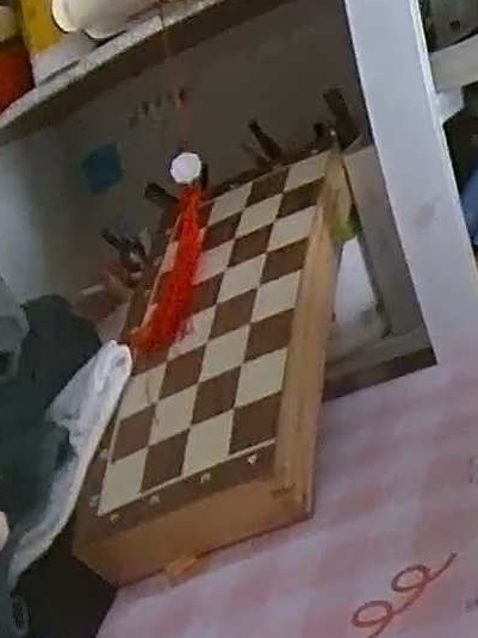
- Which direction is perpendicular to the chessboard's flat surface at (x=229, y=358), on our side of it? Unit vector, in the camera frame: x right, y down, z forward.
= x=-0.50, y=-0.66, z=-0.56
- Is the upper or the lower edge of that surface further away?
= upper
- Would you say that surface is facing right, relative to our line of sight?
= no
